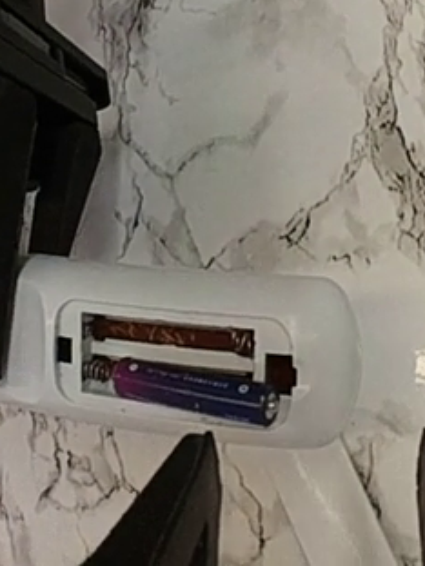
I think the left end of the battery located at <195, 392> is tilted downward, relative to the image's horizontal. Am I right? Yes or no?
no
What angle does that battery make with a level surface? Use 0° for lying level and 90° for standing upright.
10°
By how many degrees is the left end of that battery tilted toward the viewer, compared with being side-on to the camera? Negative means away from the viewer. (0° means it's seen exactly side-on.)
-19
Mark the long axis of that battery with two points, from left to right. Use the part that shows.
<112, 373> and <279, 408>
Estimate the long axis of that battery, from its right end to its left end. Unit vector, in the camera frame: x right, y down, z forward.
[-0.94, -0.14, 0.32]
